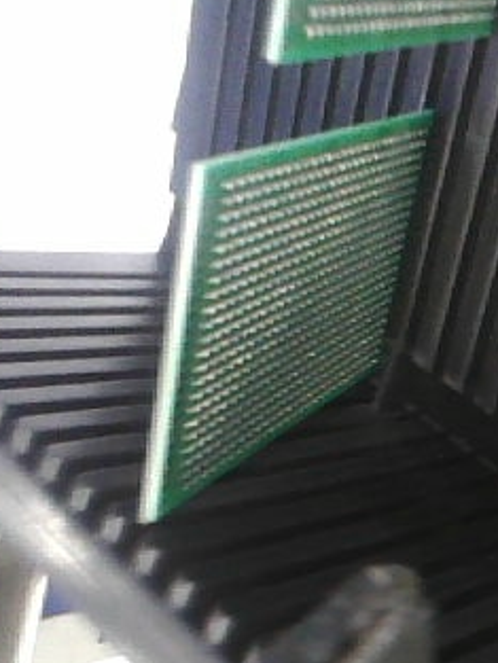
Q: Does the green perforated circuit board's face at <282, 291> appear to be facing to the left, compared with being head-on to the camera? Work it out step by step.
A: Normal (right, down, forward): [0.82, 0.34, -0.46]
Result: No
